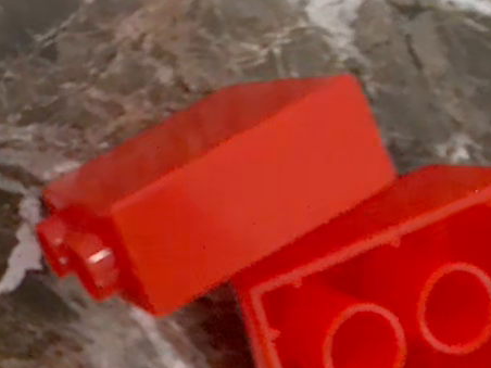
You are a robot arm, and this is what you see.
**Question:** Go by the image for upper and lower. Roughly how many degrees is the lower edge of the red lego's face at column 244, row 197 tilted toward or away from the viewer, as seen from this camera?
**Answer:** Away by 4°.

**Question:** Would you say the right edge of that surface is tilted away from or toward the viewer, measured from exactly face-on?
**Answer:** Away.

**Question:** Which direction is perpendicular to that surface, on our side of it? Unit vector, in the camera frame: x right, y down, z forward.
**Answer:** [0.50, 0.04, -0.87]

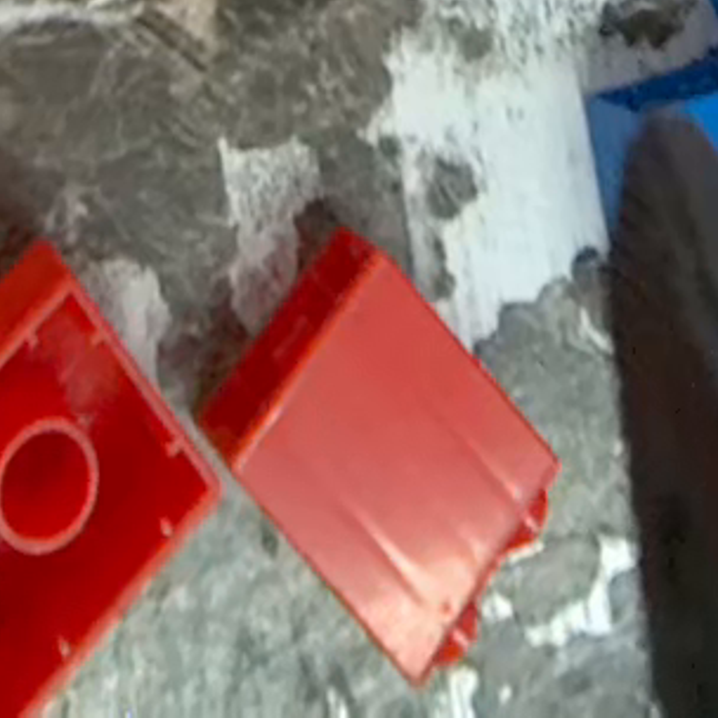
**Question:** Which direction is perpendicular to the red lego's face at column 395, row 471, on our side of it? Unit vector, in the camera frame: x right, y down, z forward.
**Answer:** [0.37, 0.27, -0.89]

